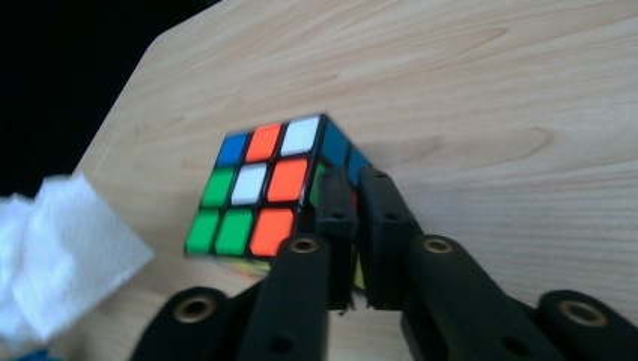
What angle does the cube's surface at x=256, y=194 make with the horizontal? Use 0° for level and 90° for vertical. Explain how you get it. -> Normal (right, down, forward): [-0.49, -0.46, -0.74]
Up: [-0.54, -0.45, -0.71]
Result: 3°
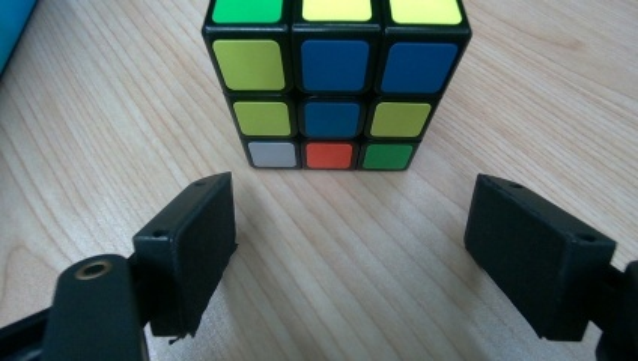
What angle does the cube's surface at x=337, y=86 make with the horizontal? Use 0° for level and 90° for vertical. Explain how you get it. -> Normal (right, down, forward): [-0.01, 0.88, -0.48]
Up: [0.00, -0.47, -0.88]
Result: 89°
